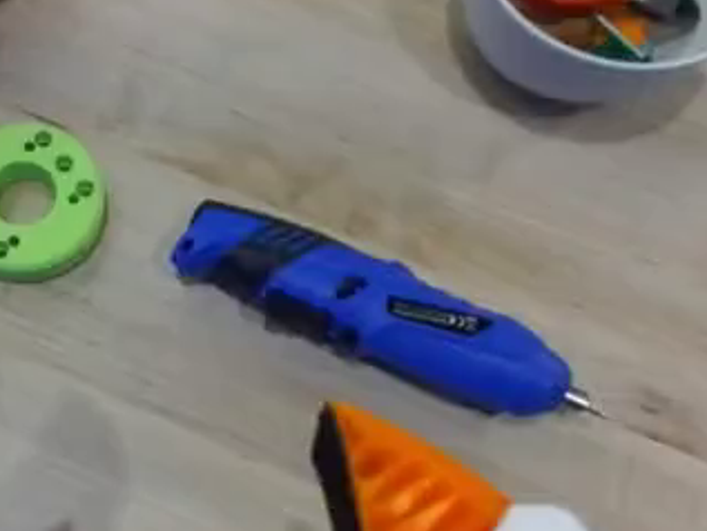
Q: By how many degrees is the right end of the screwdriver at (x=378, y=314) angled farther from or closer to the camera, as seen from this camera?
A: farther from the camera by 5°
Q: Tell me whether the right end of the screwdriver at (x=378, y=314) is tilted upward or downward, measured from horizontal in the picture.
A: downward
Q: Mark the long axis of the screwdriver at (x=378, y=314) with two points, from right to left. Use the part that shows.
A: (x=600, y=415) and (x=185, y=225)
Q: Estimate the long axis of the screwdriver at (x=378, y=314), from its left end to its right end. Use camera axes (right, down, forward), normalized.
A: (0.90, 0.43, 0.04)
